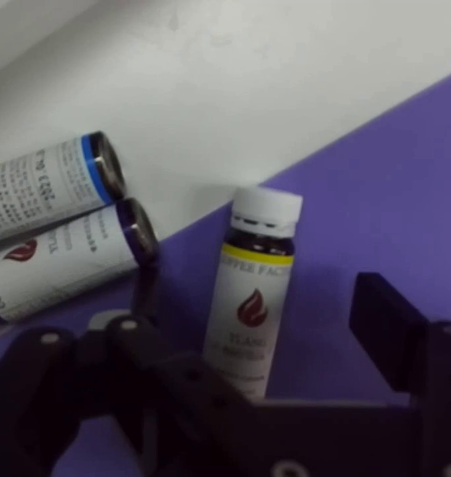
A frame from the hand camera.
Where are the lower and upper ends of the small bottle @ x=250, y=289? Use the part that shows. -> x=231, y=394 and x=268, y=188
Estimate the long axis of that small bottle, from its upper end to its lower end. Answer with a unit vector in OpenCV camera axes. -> (-0.17, 0.98, 0.12)
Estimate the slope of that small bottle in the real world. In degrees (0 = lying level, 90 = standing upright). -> 2°
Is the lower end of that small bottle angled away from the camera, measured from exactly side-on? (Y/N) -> Y
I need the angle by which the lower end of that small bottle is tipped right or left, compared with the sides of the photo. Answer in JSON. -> {"direction": "left", "degrees": 10}
